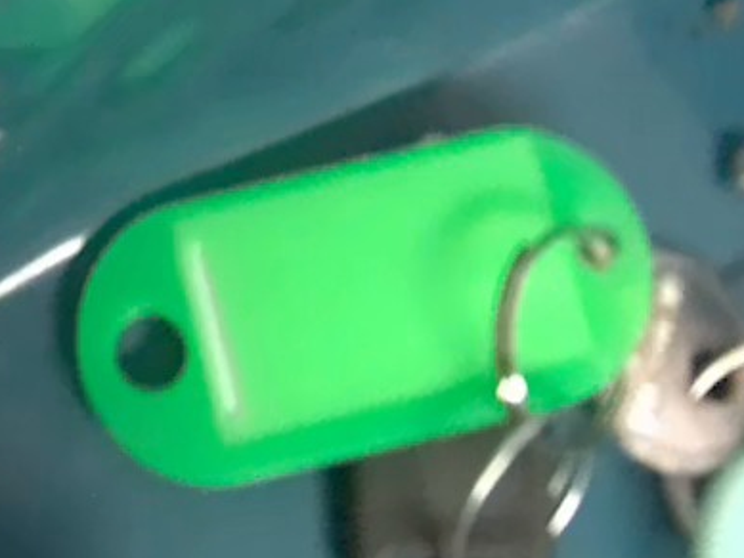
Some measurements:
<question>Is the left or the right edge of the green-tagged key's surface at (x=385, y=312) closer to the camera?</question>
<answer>Left.</answer>
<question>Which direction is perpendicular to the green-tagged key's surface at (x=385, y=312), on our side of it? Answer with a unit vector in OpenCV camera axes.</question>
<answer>[0.38, 0.03, -0.92]</answer>
